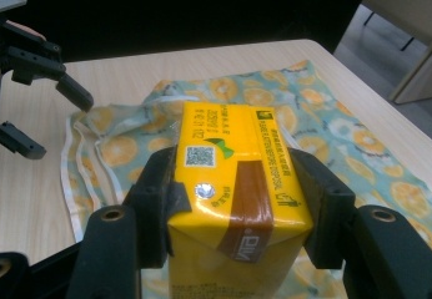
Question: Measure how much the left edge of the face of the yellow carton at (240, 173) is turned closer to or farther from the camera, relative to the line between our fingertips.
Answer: closer by 5 degrees

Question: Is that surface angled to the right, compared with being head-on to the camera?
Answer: yes

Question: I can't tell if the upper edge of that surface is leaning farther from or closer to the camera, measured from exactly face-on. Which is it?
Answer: farther

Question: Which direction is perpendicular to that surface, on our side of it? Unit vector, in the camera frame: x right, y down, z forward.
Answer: (0.13, -0.68, -0.72)

